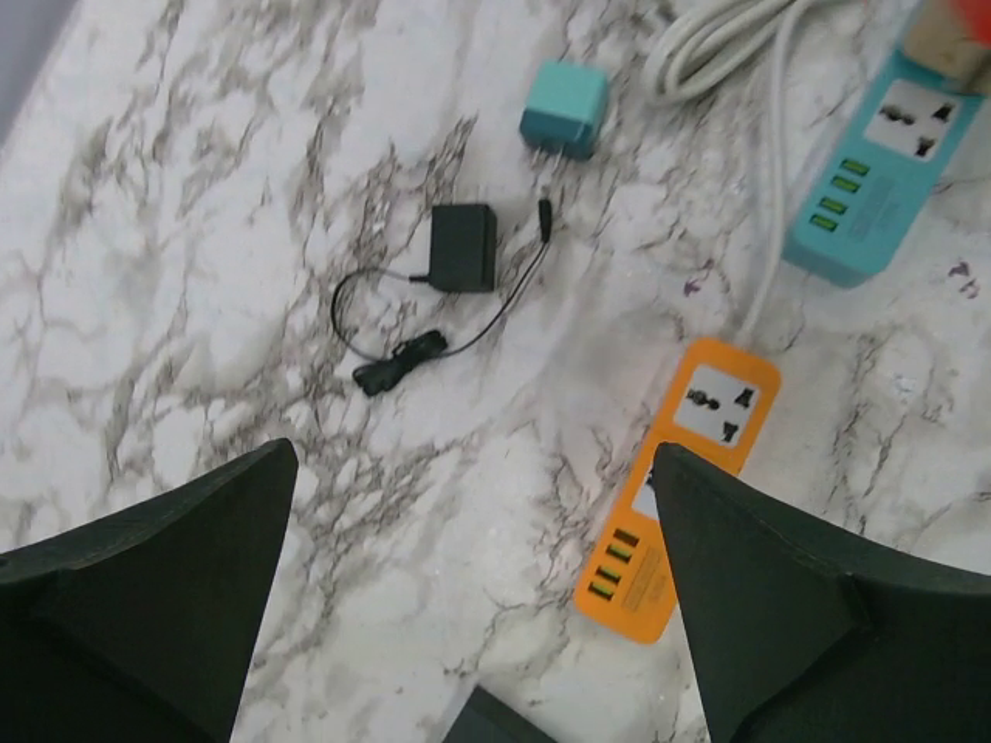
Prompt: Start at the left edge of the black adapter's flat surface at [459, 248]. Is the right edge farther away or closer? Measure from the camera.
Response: Closer.

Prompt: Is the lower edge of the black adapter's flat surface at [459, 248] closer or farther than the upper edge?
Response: Closer.

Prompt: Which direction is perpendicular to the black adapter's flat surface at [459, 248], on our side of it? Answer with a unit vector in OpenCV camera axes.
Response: x=-0.23, y=-0.07, z=-0.97

